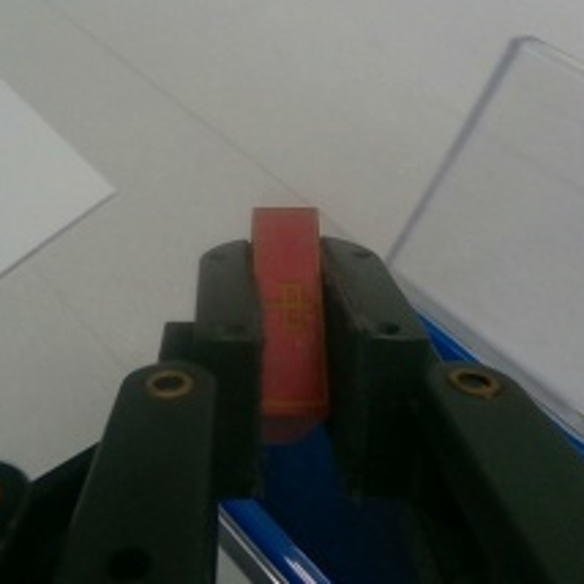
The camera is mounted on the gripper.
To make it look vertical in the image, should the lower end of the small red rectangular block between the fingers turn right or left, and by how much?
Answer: Turn it left by 4 degrees
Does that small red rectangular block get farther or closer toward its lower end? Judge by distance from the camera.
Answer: Closer
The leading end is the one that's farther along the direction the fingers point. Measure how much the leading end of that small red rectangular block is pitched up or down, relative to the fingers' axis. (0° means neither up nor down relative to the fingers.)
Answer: Up by 45 degrees
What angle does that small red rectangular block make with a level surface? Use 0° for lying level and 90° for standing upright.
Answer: 4 degrees
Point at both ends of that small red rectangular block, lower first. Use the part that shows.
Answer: (300,443) and (284,207)
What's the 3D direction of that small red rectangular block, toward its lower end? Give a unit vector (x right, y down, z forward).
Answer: x=0.06, y=0.92, z=-0.39
